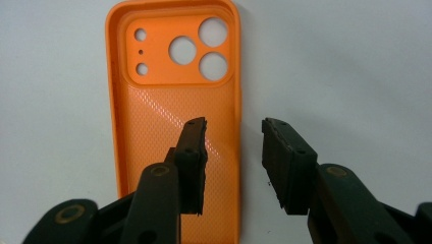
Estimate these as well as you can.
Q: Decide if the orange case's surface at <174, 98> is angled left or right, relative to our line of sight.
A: Left.
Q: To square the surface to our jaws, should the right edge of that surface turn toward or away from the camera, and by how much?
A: Turn it away from the camera by 7 deg.
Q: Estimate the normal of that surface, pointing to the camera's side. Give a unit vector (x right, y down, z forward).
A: [-0.11, 0.14, -0.98]
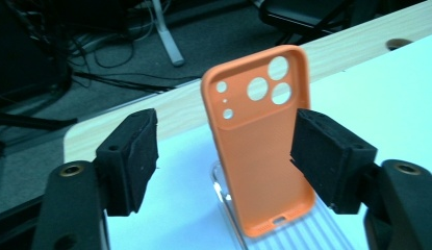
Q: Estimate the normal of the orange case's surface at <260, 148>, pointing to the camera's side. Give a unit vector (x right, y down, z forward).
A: [0.27, 0.32, -0.91]
